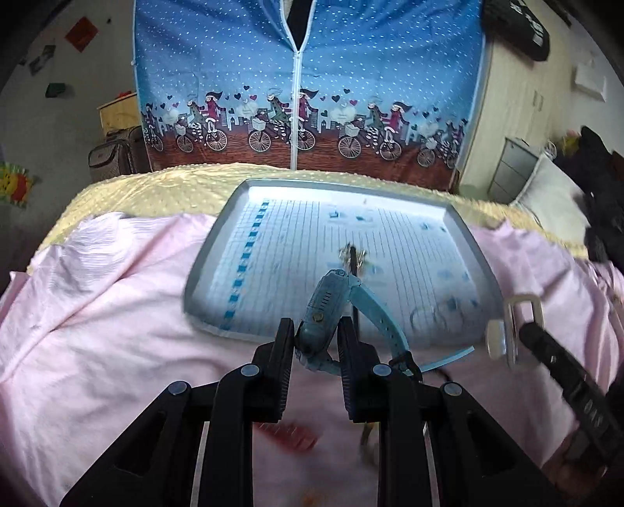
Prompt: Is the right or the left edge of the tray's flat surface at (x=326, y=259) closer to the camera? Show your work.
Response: Normal (right, down, forward): x=0.07, y=-0.69, z=-0.72
Result: left

